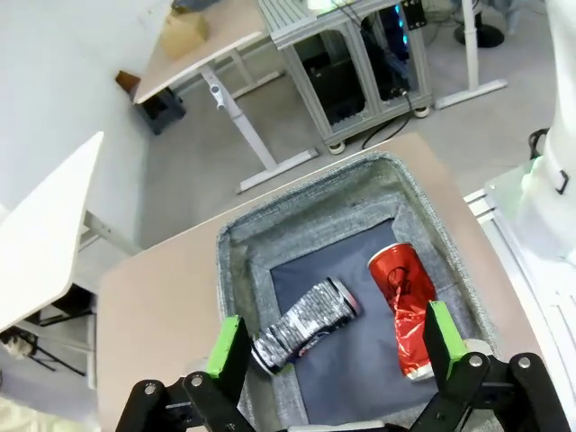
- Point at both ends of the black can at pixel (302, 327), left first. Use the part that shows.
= (255, 363) and (347, 289)
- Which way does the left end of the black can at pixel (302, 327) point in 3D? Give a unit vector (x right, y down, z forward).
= [-0.75, 0.66, 0.04]
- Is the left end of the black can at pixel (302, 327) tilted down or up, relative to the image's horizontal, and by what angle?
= 39° down
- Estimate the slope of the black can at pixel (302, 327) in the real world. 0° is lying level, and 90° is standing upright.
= 6°
